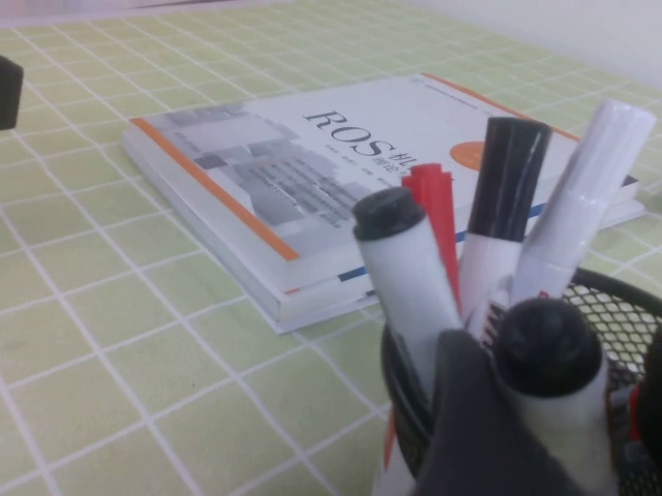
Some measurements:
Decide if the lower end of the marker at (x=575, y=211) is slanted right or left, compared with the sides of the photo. left
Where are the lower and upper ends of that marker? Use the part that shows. (x=526, y=310) and (x=629, y=104)
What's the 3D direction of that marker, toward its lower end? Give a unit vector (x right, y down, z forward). [-0.32, 0.89, 0.31]
